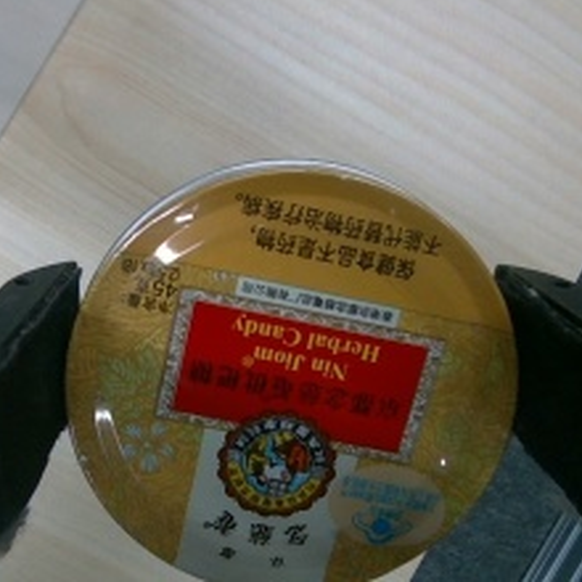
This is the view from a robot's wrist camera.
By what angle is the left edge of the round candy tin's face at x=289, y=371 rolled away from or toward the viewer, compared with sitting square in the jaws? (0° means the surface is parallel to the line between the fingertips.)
Toward by 1 degree

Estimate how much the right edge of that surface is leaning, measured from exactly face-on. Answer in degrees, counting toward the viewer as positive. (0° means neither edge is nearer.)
-7

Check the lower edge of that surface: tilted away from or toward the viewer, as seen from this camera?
Away

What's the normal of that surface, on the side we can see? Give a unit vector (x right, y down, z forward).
x=0.12, y=0.17, z=-0.98

